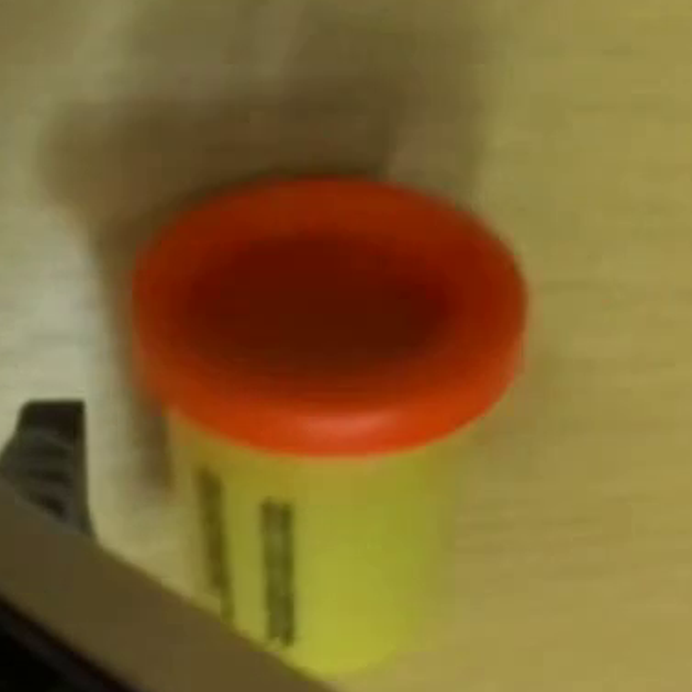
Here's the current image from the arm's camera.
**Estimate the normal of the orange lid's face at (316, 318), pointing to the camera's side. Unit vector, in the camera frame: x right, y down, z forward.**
[0.02, -0.76, -0.65]

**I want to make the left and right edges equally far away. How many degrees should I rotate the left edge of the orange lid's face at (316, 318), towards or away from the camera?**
turn it away from the camera by 1°

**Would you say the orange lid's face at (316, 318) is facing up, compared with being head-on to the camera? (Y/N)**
Y

